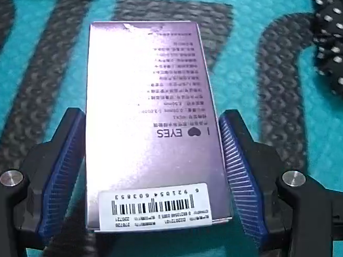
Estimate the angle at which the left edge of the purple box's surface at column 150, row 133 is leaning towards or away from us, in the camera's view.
towards by 6 degrees
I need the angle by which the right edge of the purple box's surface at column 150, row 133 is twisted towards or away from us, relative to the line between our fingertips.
away by 5 degrees
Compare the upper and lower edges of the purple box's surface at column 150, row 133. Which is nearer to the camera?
lower
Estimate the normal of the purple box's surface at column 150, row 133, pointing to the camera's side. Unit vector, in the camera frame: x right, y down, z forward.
[0.15, -0.38, -0.91]
